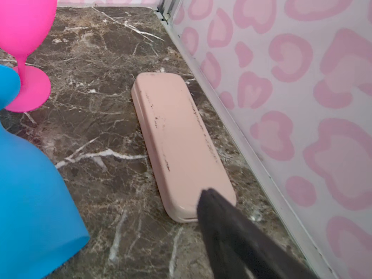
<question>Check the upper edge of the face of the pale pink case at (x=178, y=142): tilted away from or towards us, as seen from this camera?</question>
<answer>Away.</answer>
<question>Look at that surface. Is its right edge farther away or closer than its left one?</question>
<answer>Farther away.</answer>
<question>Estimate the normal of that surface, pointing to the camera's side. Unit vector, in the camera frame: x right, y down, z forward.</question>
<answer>x=0.39, y=-0.48, z=-0.78</answer>
